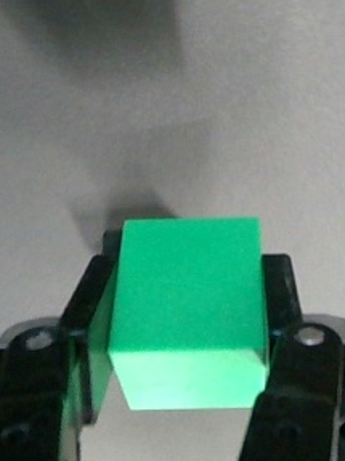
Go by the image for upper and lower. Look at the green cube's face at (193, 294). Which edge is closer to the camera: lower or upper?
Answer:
lower
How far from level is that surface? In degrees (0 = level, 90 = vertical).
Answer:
88 degrees
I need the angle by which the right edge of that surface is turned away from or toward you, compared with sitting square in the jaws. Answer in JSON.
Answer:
{"direction": "toward", "degrees": 1}
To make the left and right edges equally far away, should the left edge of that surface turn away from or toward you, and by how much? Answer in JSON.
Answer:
{"turn": "toward", "degrees": 5}
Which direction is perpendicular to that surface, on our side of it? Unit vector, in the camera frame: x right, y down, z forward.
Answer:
[-0.10, -0.50, -0.86]
